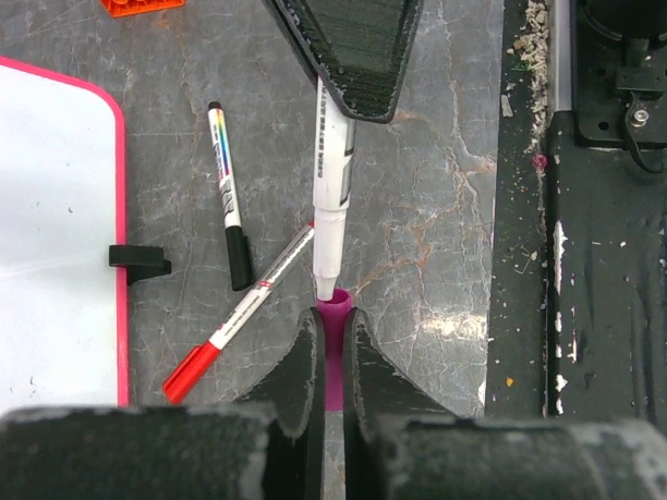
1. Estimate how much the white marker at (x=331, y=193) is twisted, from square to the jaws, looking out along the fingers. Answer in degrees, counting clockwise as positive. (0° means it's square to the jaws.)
4
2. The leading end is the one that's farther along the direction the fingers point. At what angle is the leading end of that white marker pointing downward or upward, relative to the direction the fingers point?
68° upward
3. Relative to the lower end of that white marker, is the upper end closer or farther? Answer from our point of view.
closer
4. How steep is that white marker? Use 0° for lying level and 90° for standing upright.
45°
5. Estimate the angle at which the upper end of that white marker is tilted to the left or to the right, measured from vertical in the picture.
3° to the right
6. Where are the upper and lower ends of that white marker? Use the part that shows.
(x=336, y=79) and (x=326, y=300)
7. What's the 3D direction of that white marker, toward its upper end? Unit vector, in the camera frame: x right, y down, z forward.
x=0.05, y=-0.89, z=-0.45
